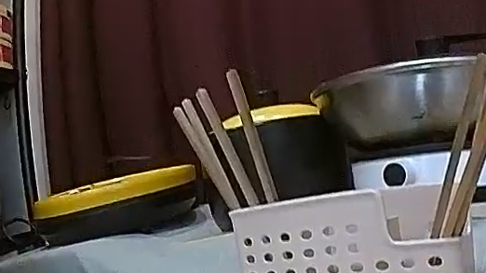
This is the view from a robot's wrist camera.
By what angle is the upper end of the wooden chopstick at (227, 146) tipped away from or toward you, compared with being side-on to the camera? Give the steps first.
Ends: upper (199, 88); lower (255, 205)
Axis, lower to upper (right, down, forward): x=-0.43, y=-0.90, z=-0.11
Result: 6° toward

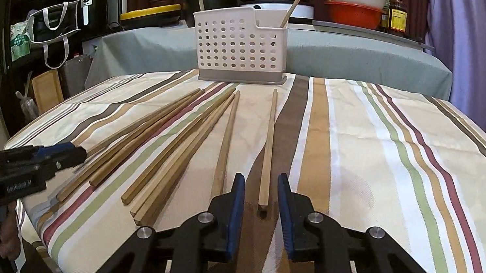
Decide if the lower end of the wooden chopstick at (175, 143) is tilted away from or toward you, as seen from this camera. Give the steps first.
Ends: lower (122, 203); upper (233, 87)
Axis, upper to lower (right, down, forward): x=-0.29, y=0.51, z=-0.81
Result: Toward

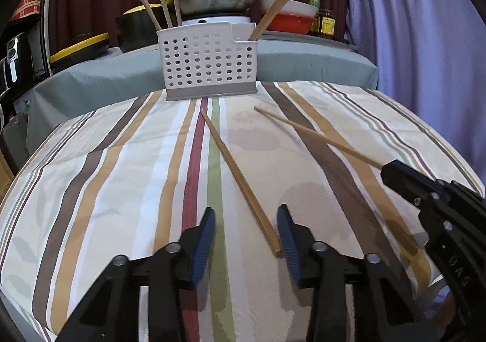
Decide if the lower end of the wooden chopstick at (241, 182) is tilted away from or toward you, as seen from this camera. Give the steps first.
Ends: lower (282, 254); upper (202, 109)
Axis, upper to lower (right, down, forward): x=0.37, y=0.62, z=-0.70
Result: Toward

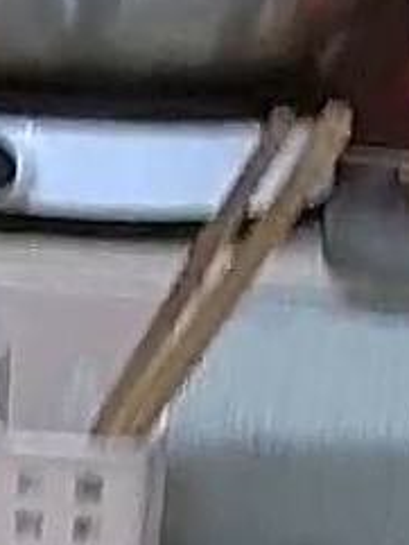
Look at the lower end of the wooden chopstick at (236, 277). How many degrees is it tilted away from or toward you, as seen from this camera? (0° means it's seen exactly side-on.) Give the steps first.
Ends: lower (120, 444); upper (350, 109)
Axis, upper to lower (right, down, forward): x=-0.42, y=0.64, z=0.64
Result: 40° away

